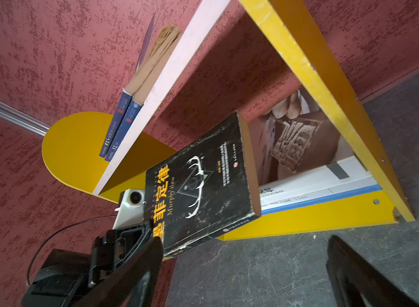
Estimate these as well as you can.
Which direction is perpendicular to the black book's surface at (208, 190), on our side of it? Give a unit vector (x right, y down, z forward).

x=-0.68, y=-0.40, z=-0.61

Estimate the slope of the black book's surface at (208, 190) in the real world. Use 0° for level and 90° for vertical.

16 degrees.

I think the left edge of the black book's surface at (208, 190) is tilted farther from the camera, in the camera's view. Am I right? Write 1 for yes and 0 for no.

1

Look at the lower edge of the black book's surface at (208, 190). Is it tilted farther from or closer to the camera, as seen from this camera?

Closer to the camera.

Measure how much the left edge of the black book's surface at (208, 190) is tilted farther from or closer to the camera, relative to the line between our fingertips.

Farther from the camera by 34 degrees.

